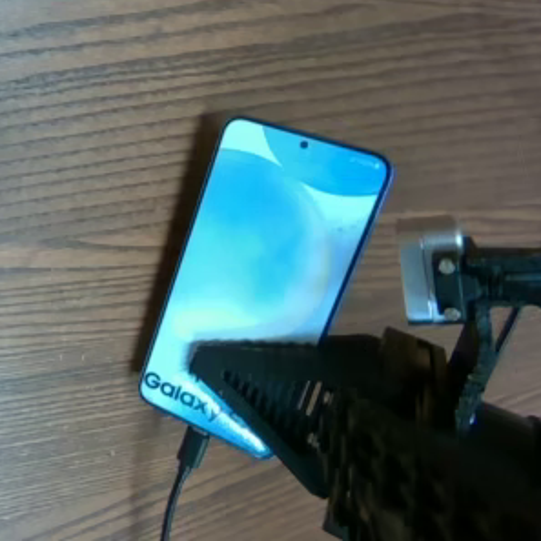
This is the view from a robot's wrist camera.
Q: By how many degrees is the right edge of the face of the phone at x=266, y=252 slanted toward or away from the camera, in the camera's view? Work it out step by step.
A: Normal (right, down, forward): (0.13, 0.25, -0.96)
Result: away by 8 degrees
